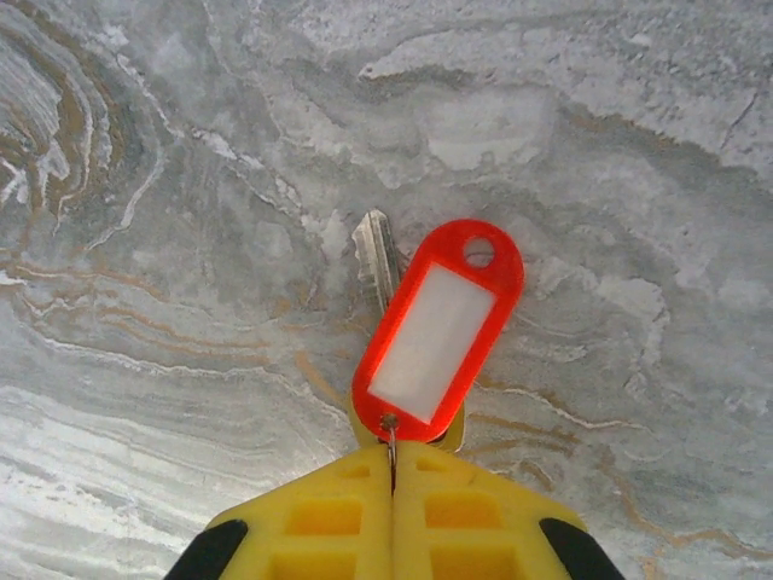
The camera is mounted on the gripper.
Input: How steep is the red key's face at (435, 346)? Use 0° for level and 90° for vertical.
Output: 1 deg
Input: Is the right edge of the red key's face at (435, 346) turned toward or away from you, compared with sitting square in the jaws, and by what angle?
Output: Toward me by 9 deg
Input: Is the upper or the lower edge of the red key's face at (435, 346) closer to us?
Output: The upper edge
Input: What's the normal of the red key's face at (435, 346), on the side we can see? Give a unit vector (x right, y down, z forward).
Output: [-0.16, 0.10, -0.98]
